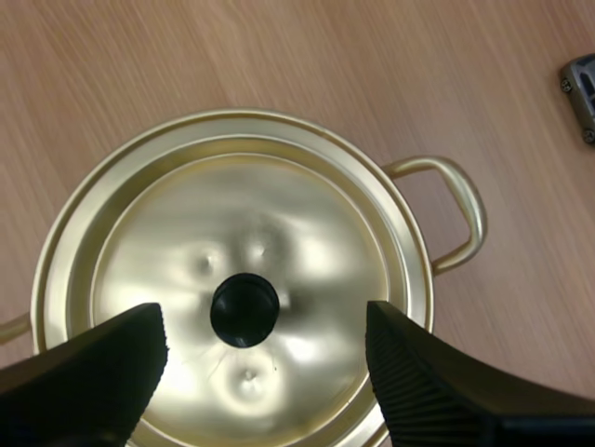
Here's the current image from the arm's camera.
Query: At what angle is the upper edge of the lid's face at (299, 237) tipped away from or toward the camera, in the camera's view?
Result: 4 deg away
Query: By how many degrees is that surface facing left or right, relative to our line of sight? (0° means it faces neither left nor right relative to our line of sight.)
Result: 3 deg right
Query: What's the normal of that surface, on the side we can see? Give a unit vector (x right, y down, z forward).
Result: (0.05, -0.10, -0.99)
